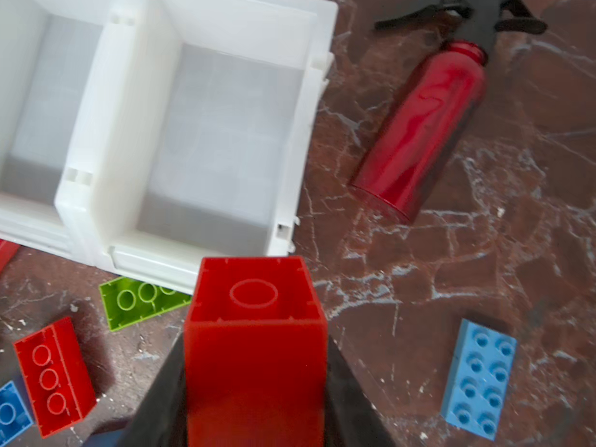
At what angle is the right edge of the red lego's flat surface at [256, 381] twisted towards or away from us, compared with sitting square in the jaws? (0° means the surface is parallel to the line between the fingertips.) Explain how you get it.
Normal (right, down, forward): [0.12, 0.33, -0.94]
Line between the fingertips: [0.99, -0.02, 0.15]
Result: towards by 2°

